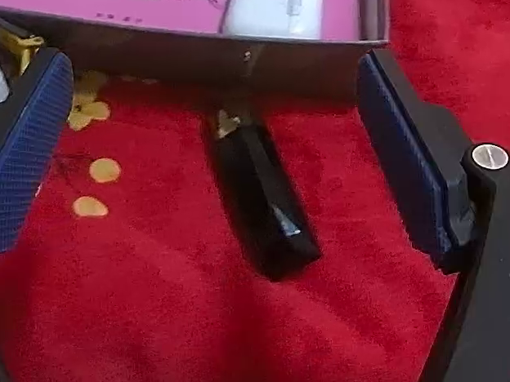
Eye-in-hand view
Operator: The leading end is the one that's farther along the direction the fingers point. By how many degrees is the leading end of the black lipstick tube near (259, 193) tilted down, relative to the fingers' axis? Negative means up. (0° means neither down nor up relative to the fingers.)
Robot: -21
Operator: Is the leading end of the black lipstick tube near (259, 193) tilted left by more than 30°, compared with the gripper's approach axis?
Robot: No
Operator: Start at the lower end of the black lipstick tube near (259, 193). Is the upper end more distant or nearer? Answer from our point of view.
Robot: More distant
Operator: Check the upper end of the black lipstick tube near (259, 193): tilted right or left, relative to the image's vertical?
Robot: Left
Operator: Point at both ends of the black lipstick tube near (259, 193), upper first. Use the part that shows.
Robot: (224, 109) and (294, 275)
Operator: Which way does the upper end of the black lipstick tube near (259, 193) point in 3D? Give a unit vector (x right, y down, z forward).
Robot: x=-0.35, y=-0.87, z=0.36
